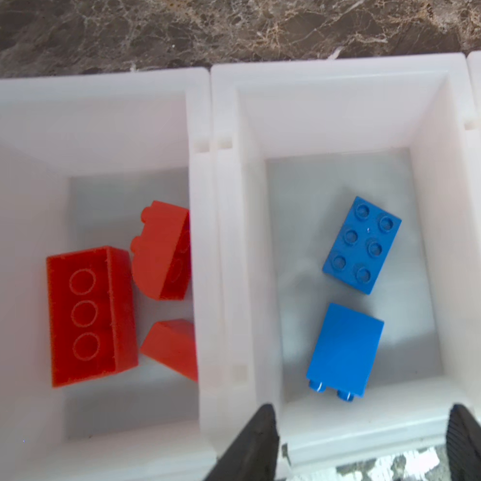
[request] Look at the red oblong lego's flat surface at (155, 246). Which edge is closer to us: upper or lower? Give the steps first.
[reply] Normal (right, down, forward): (-0.25, -0.16, -0.95)
Result: Lower.
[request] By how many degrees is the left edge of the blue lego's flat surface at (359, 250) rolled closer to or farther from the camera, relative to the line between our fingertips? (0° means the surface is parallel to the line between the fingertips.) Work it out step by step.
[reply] Normal (right, down, forward): (-0.26, -0.17, -0.95)
Line between the fingertips: (0.94, 0.00, -0.33)
Result: Closer by 4°.
